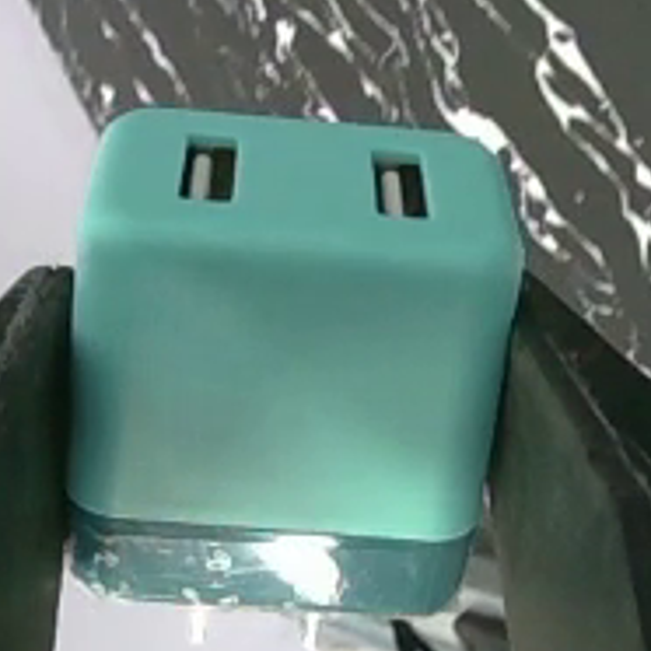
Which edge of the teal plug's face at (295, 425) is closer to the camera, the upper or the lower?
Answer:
upper
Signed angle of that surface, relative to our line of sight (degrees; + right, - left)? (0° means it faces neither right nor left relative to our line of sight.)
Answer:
1
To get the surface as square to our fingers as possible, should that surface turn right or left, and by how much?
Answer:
turn it left by 1°
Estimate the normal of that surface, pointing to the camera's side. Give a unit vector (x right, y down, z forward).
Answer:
(0.04, 0.50, -0.87)
